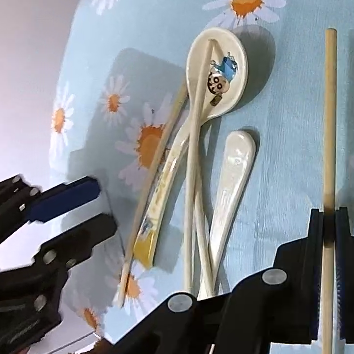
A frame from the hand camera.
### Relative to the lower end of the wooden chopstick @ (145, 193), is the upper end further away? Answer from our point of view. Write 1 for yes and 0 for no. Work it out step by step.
Ends: upper (188, 82); lower (119, 307)
Axis, lower to upper (right, down, forward): [0.35, -0.86, -0.37]
Result: 0

